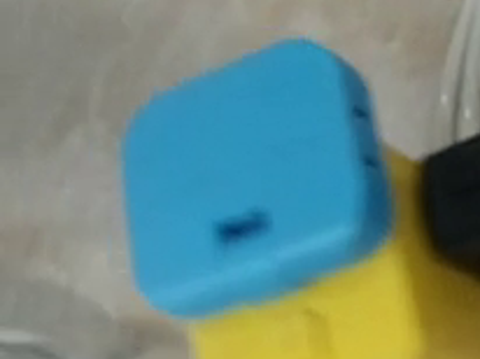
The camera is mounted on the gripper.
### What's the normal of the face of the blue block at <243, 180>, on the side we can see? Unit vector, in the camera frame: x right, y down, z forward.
x=-0.52, y=-0.30, z=-0.80

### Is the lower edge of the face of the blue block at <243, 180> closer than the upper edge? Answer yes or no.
yes

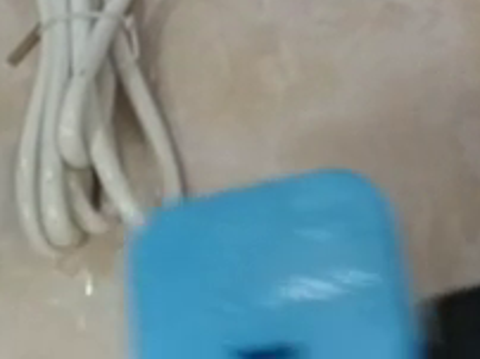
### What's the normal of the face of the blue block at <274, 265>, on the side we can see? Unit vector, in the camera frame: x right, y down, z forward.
x=-0.23, y=-0.38, z=-0.90

